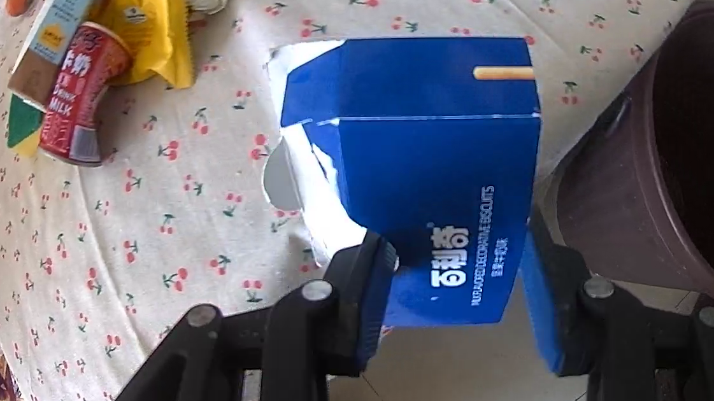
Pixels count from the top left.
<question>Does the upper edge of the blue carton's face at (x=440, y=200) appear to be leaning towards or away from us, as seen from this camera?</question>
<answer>towards</answer>
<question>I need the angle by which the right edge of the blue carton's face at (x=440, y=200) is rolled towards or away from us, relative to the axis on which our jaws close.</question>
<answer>2 degrees away</answer>
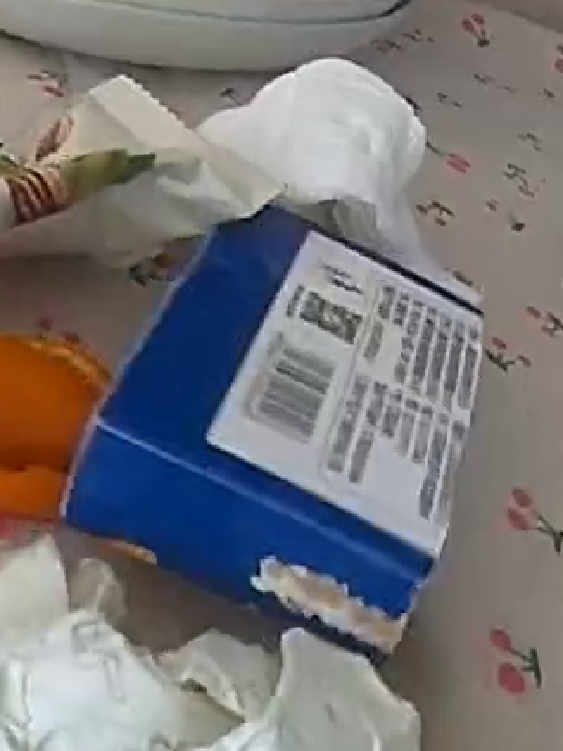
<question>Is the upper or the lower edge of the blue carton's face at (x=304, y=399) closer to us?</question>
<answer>lower</answer>
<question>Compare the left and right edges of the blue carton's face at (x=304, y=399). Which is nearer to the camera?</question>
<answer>left</answer>
